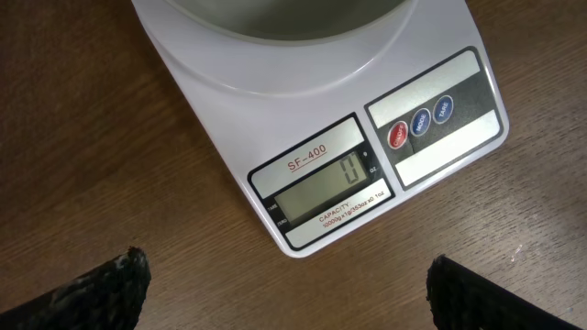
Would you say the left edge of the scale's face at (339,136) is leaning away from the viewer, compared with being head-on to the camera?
No.
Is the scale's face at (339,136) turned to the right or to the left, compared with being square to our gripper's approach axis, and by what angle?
Right by 6 degrees.
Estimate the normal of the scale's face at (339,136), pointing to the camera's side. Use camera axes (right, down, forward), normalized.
(0.10, 0.21, -0.97)
